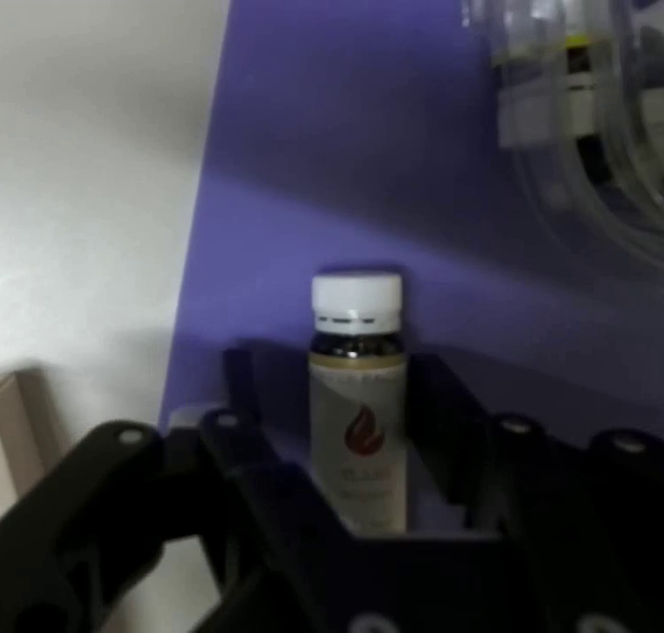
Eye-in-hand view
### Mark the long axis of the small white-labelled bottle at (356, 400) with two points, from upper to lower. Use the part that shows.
(351, 272) and (362, 535)

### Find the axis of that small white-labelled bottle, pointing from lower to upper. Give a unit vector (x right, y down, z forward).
[-0.04, -1.00, -0.06]

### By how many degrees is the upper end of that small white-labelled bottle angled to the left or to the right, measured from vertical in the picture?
left by 3 deg

